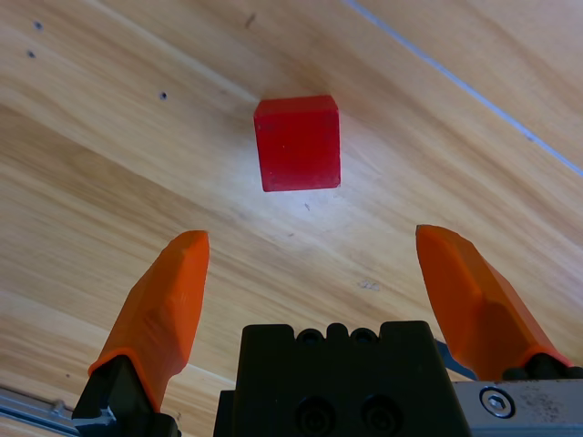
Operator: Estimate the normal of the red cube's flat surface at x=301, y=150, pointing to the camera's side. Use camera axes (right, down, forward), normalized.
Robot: (-0.02, 0.45, -0.89)
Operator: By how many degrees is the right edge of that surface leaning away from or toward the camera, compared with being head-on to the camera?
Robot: 0 deg
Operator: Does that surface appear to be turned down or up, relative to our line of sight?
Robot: down
